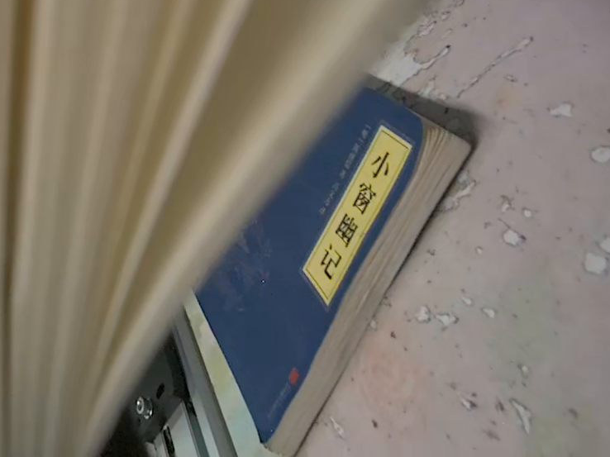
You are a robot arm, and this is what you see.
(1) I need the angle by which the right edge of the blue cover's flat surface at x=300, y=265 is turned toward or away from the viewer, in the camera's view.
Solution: 52° toward the viewer.
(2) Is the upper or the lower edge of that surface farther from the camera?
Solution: The upper edge.
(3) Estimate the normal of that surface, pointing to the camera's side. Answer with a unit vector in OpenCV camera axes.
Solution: x=-0.76, y=-0.29, z=-0.58
